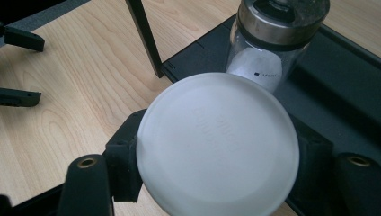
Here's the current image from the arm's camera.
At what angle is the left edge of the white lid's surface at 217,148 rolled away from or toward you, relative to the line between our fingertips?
3° away
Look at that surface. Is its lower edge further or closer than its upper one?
closer
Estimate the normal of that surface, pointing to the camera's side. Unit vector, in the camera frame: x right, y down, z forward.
x=-0.05, y=-0.44, z=-0.90
